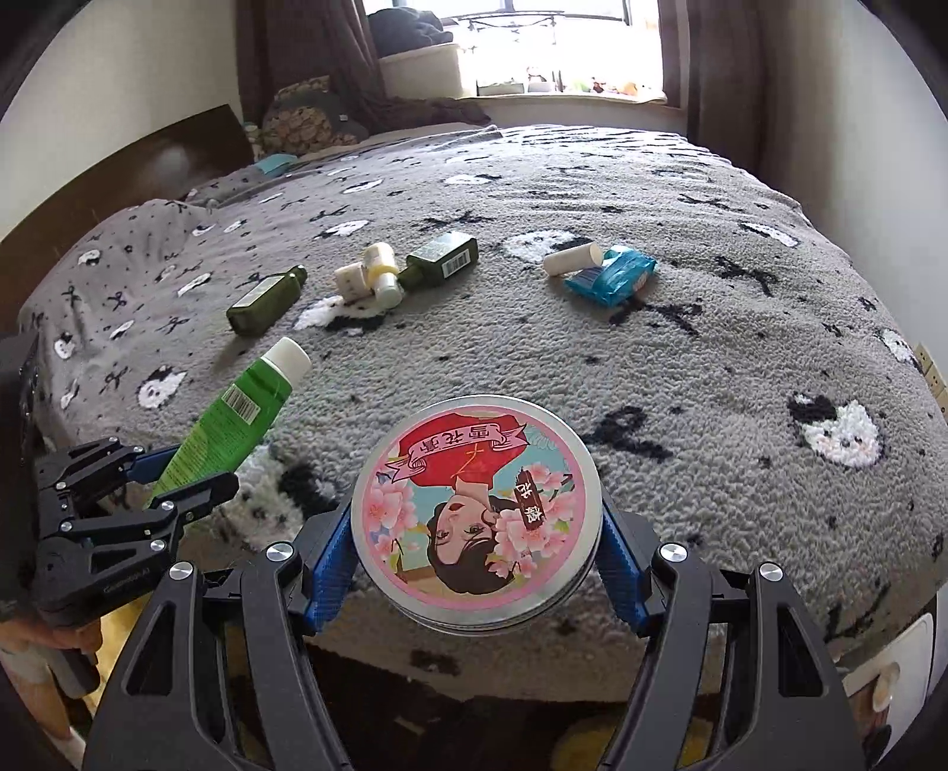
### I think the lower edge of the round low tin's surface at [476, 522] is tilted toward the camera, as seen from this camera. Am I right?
Yes.

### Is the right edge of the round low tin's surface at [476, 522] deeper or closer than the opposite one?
Closer.

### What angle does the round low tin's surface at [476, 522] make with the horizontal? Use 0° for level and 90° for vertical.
3°.

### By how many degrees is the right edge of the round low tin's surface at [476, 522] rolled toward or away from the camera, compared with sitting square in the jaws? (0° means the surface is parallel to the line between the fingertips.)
Toward the camera by 10°.

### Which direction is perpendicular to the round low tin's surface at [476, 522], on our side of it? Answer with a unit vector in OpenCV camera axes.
[-0.17, -0.65, -0.74]

